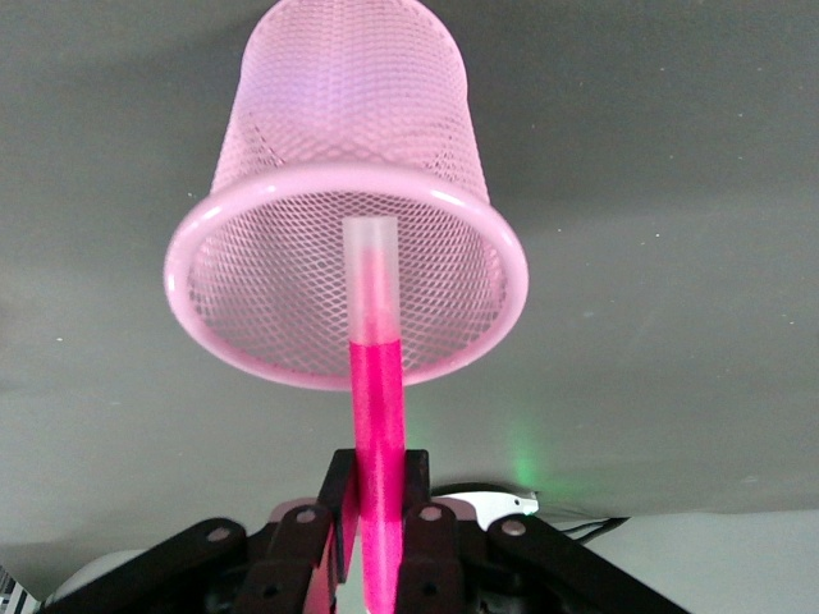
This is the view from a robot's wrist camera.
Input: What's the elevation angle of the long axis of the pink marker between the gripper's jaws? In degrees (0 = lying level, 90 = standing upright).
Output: 39 deg.
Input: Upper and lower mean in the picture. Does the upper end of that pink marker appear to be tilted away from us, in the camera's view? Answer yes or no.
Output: No.
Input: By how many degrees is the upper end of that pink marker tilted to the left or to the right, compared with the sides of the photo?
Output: Left by 2 deg.
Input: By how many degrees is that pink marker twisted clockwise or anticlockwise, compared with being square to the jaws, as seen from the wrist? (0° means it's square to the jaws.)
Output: 0 deg.
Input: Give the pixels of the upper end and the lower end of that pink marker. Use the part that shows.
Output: (x=371, y=217) and (x=385, y=613)
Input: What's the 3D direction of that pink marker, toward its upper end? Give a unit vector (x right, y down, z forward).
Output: x=-0.02, y=-0.97, z=-0.25
